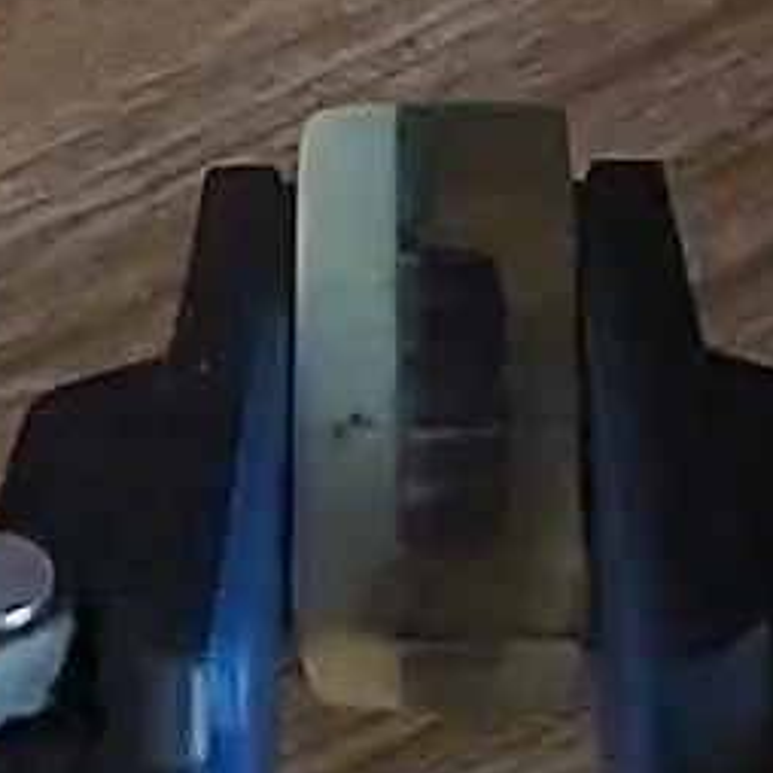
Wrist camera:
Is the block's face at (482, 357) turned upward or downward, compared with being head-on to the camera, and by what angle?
Upward by 21 degrees
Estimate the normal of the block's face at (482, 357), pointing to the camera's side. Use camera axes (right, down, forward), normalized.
(-0.02, -0.34, -0.94)
